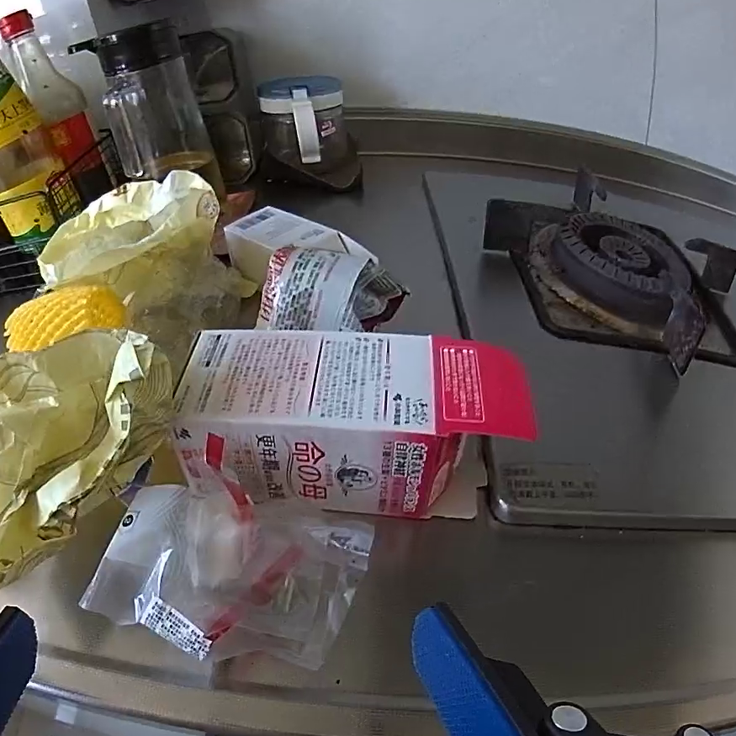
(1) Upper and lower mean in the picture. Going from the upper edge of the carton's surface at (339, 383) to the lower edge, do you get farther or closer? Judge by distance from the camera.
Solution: Closer.
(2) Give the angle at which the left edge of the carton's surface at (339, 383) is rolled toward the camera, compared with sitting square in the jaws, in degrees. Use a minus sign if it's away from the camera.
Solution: -12
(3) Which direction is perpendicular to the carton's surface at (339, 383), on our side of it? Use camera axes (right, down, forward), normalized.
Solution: [0.01, -0.73, -0.68]
